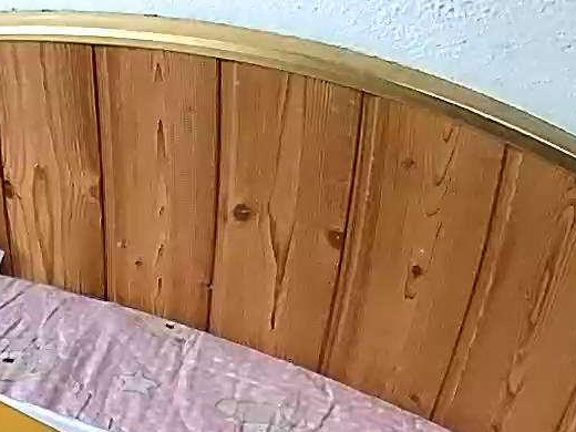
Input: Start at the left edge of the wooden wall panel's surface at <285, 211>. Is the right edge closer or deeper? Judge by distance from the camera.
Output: Closer
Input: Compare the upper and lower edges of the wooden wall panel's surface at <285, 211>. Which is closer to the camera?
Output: Upper
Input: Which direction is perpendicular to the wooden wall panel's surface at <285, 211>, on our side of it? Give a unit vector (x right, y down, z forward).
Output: x=-0.26, y=0.28, z=-0.92
